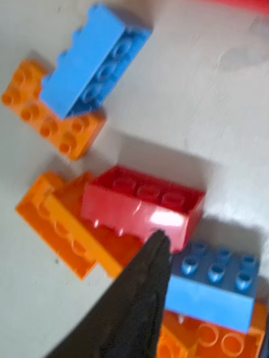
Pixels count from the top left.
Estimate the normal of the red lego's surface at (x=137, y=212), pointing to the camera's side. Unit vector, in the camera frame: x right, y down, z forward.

[-0.47, 0.31, -0.82]

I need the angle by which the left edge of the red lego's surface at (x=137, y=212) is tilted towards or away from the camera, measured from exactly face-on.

away from the camera by 30 degrees

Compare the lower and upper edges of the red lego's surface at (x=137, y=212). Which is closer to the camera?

the upper edge

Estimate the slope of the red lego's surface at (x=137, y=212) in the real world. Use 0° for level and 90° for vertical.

1 degree

